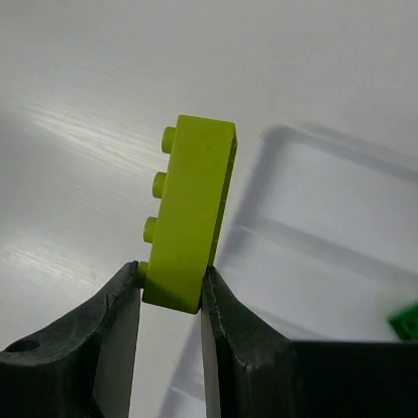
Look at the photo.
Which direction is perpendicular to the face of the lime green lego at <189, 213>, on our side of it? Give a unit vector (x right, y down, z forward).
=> [-0.01, -0.02, -1.00]
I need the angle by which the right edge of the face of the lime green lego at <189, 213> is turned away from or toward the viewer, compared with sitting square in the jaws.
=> 3° toward
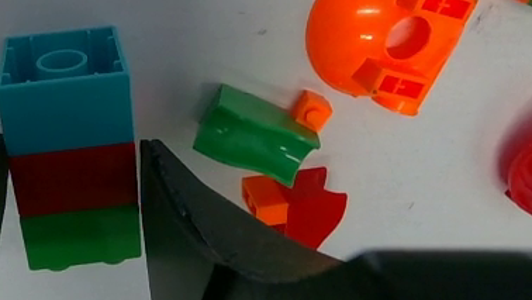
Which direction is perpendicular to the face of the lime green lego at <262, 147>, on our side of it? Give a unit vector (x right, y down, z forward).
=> [0.30, 0.44, -0.85]
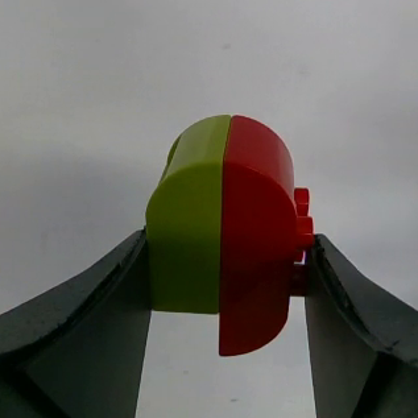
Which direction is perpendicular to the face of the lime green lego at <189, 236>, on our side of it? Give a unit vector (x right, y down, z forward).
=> [-0.09, 0.47, -0.88]
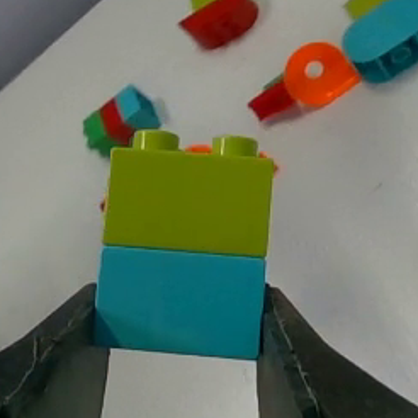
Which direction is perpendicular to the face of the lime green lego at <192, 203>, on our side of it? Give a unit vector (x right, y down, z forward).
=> [-0.04, -0.12, -0.99]
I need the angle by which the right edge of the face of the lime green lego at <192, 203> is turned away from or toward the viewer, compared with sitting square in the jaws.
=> 2° toward
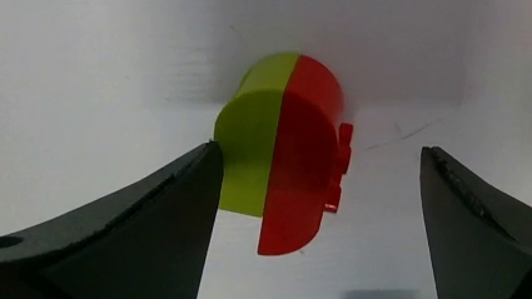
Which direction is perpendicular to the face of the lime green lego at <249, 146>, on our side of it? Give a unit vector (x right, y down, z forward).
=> [-0.27, 0.39, -0.88]
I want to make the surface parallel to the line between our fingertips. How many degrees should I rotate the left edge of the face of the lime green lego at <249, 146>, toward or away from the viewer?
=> turn it 7° toward the viewer
